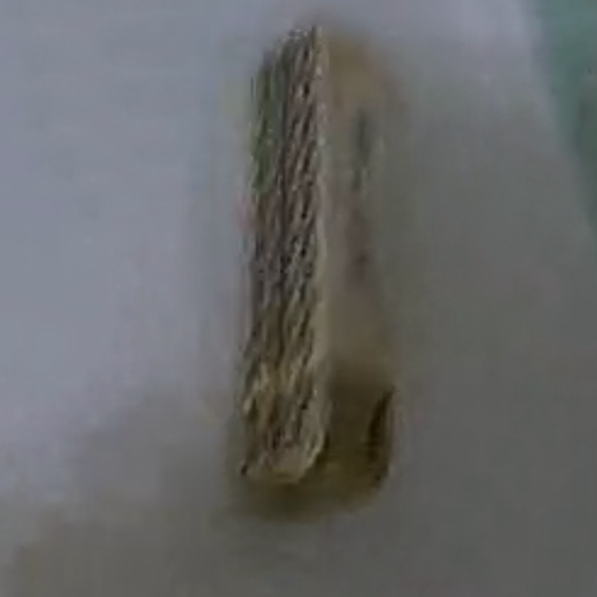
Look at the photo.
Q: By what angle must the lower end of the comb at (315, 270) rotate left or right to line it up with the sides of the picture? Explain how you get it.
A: Ends: lower (313, 516); upper (310, 25)
Result: 0°
